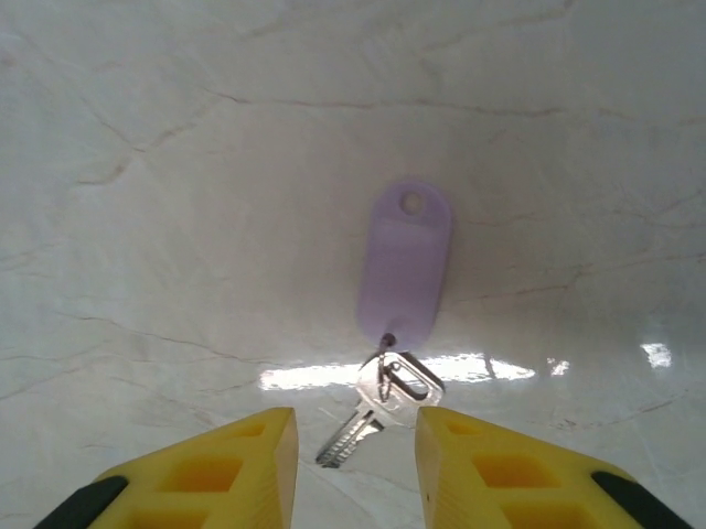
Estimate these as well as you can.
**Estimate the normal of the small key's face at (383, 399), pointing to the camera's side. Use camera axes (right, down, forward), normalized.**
x=-0.30, y=0.24, z=-0.93

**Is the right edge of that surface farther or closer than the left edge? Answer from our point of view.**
Closer

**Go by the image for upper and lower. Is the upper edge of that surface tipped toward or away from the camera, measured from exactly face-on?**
Toward

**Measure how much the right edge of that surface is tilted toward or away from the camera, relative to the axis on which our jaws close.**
17 degrees toward

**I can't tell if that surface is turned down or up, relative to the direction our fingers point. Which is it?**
Up

